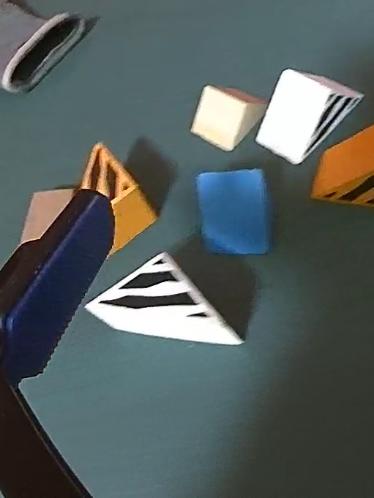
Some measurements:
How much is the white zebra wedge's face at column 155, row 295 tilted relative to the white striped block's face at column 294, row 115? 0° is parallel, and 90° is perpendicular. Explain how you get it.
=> Normal (right, down, forward): x=-0.30, y=-0.41, z=-0.86
Other normal: x=-0.67, y=0.22, z=-0.71
Result: 44 degrees
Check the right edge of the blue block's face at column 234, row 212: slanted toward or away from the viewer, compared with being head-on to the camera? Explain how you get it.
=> Normal (right, down, forward): x=-0.35, y=0.29, z=-0.89
Result: Toward the viewer
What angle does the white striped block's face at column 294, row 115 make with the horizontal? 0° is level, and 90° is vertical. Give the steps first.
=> Normal (right, down, forward): x=-0.67, y=0.22, z=-0.71
Up: x=-0.30, y=-0.44, z=-0.84
Result: 45 degrees
